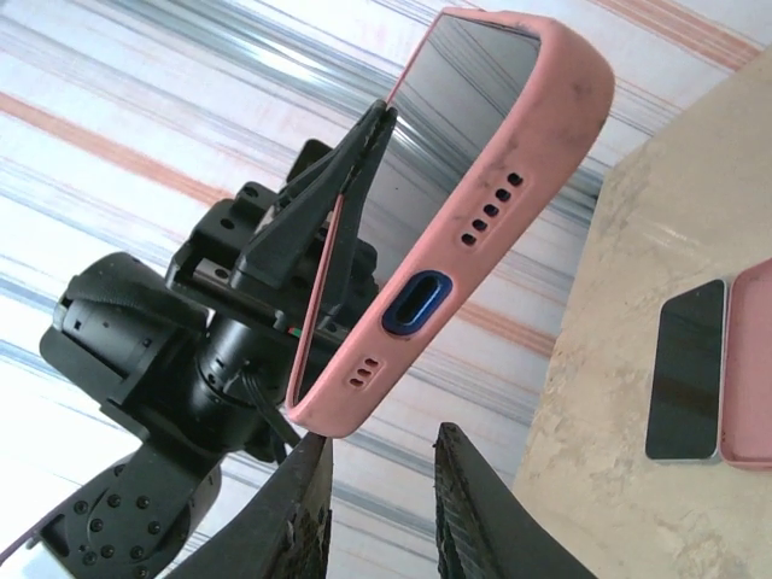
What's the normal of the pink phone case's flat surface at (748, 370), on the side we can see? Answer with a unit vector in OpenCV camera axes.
[-0.90, -0.42, -0.11]
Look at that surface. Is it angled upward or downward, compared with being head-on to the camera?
Up.
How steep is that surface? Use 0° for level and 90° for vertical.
4°.
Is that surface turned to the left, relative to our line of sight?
Yep.
